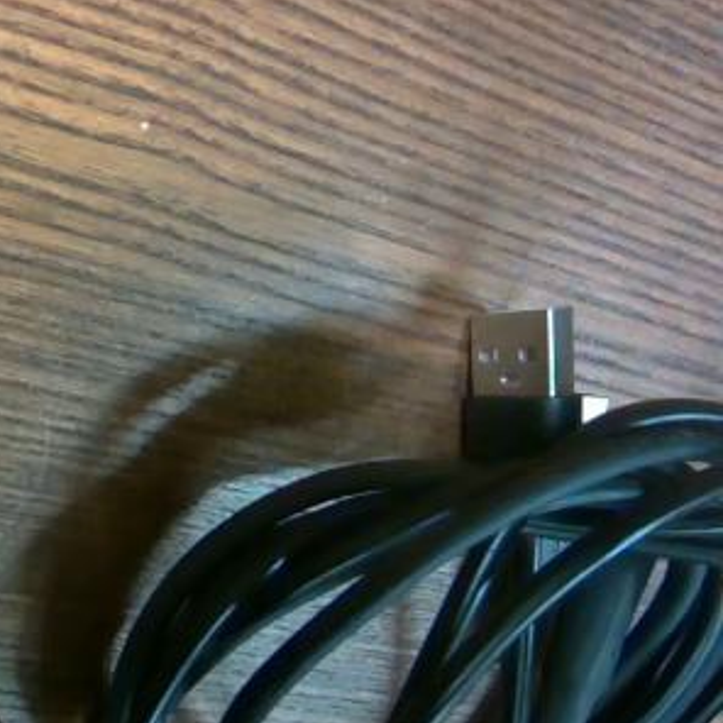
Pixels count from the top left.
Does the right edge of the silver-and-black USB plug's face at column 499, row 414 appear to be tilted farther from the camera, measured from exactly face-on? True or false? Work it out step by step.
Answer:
Normal (right, down, forward): [-0.80, -0.05, -0.60]
Result: false
